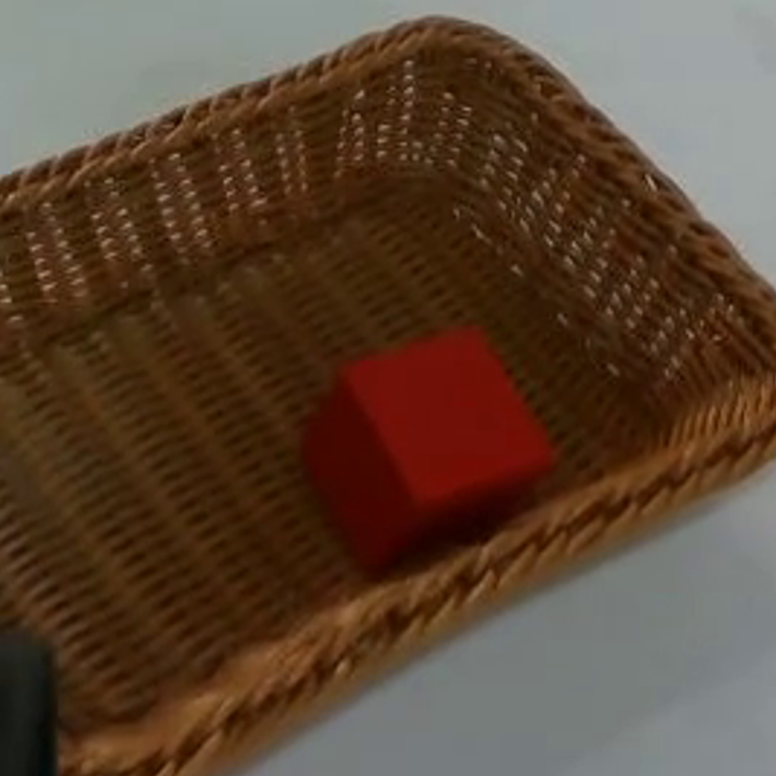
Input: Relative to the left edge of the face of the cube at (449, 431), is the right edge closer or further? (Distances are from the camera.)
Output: further
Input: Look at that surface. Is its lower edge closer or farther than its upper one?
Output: closer
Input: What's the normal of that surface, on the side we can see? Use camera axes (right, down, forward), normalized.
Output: x=0.27, y=-0.55, z=-0.79
